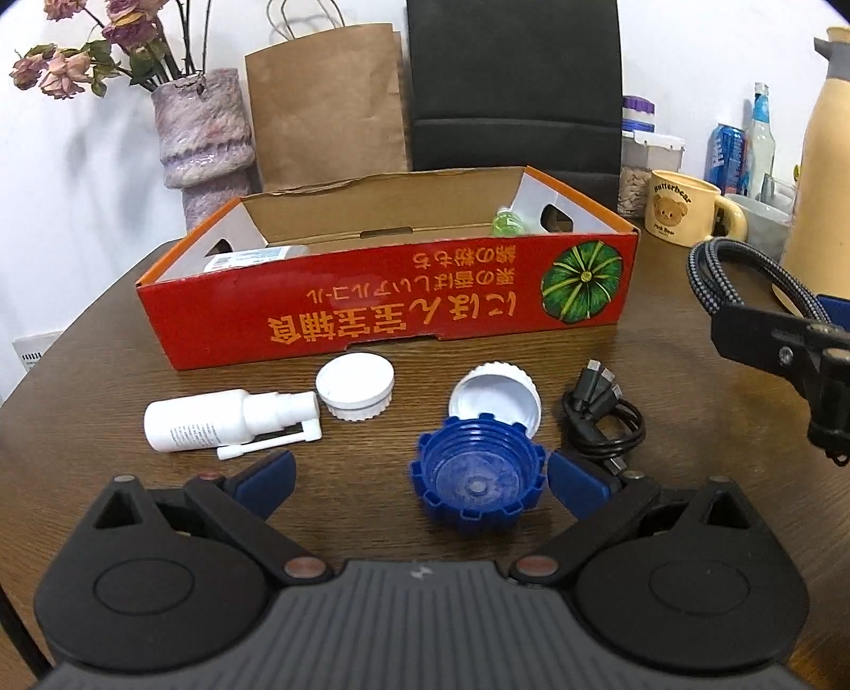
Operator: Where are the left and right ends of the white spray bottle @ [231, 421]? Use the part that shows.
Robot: [143, 429] and [319, 411]
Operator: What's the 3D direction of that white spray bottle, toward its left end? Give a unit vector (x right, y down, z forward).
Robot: (-0.96, 0.10, -0.25)
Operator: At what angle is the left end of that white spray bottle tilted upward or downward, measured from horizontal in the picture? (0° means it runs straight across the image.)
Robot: Downward by 6 degrees.
